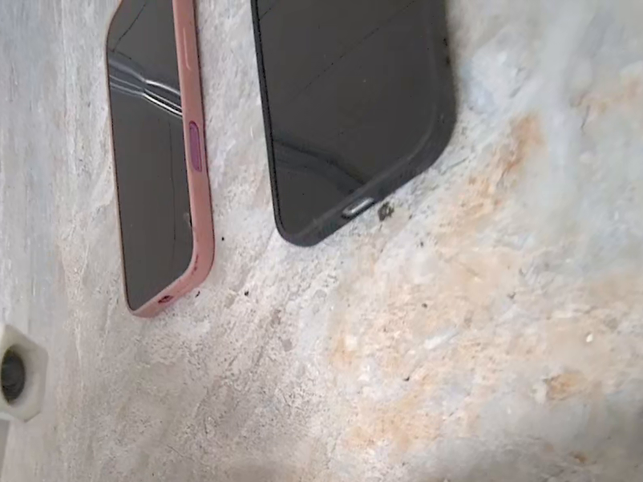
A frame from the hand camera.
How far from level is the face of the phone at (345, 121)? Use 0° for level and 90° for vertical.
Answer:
0 degrees.
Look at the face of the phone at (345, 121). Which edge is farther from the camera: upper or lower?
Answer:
The upper edge.
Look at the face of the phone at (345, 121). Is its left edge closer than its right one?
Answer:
No.
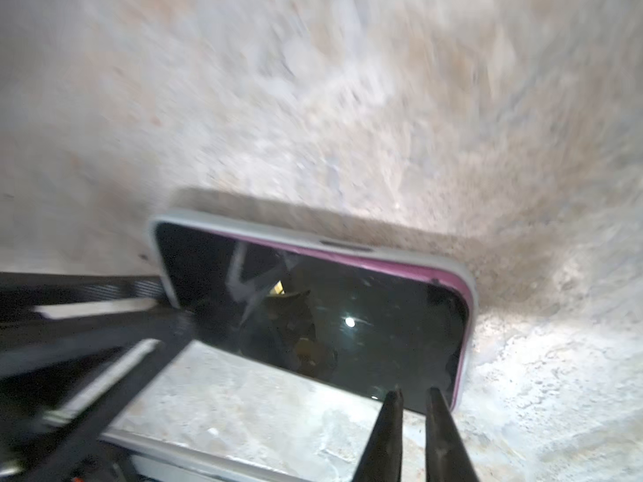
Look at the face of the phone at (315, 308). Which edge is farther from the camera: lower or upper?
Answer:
The lower edge.
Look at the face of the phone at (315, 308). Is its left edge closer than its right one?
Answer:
No.
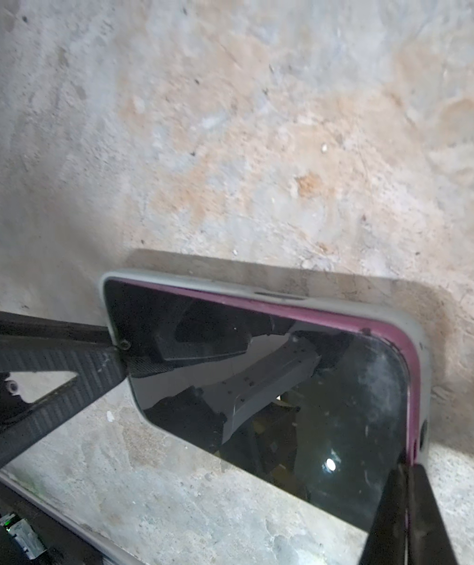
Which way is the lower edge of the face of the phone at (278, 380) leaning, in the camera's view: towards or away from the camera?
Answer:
Away from the camera.
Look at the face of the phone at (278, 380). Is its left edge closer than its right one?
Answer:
No.
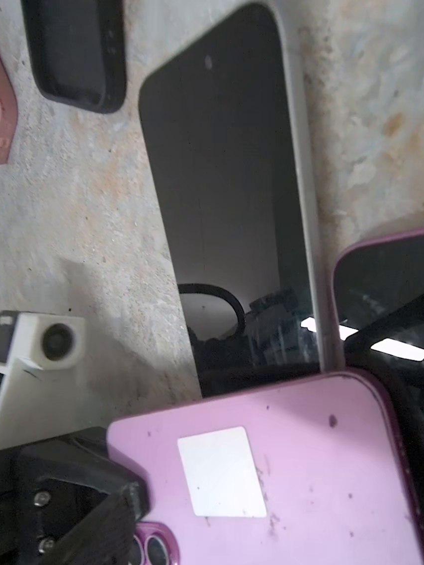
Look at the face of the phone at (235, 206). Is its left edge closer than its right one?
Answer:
No.
